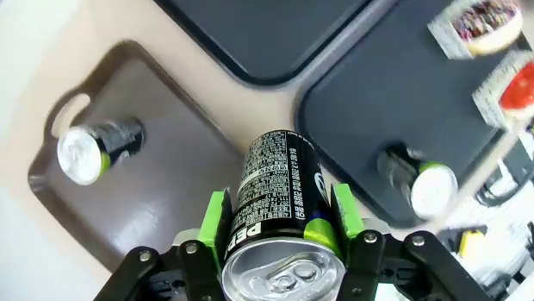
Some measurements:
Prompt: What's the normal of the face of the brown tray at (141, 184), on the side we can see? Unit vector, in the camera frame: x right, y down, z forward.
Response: [0.00, 0.28, -0.96]

